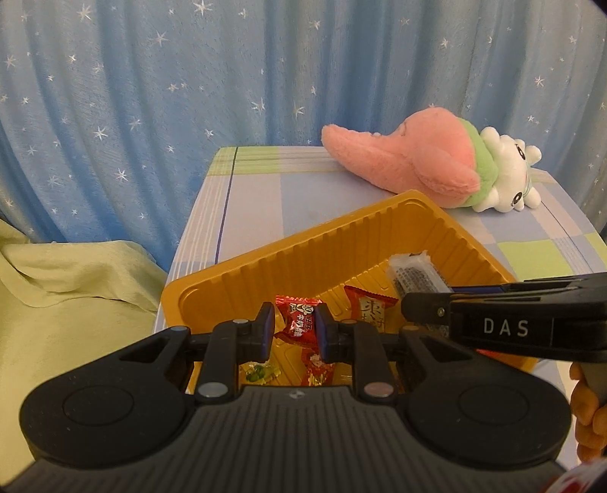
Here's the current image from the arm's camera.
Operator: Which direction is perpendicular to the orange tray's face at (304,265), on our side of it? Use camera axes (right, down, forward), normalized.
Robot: [0.49, 0.45, -0.75]
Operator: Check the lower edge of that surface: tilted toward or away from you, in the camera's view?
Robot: away
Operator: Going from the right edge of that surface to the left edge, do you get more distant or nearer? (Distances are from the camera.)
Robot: nearer
